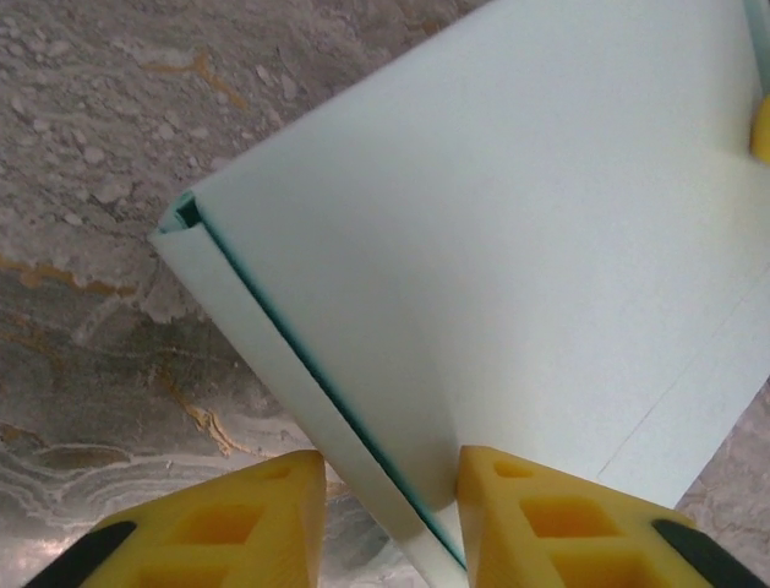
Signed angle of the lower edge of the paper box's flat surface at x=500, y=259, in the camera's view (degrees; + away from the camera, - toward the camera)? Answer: 1
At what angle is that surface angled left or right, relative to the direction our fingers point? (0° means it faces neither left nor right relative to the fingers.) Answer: right by 29 deg
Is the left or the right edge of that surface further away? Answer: the right edge
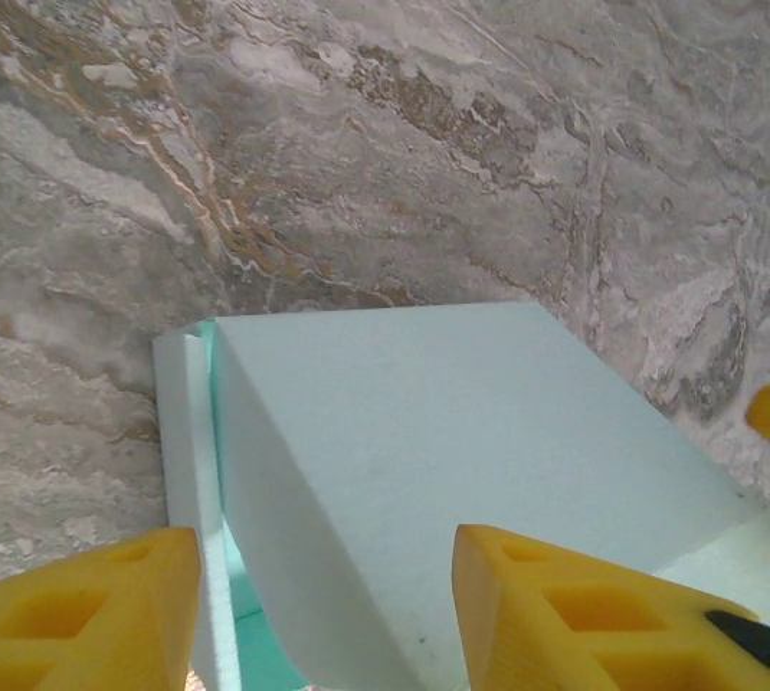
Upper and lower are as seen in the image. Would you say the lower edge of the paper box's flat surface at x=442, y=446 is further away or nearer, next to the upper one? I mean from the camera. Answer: nearer
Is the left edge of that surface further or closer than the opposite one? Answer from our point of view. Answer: closer
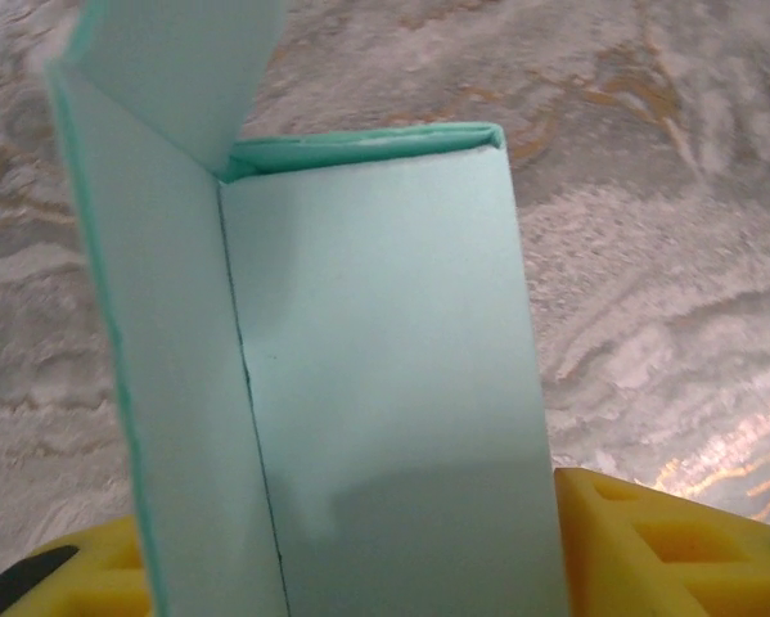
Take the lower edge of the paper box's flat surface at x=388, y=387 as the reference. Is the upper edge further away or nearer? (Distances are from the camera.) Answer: nearer
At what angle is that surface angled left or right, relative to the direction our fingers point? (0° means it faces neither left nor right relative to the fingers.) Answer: right by 3 deg
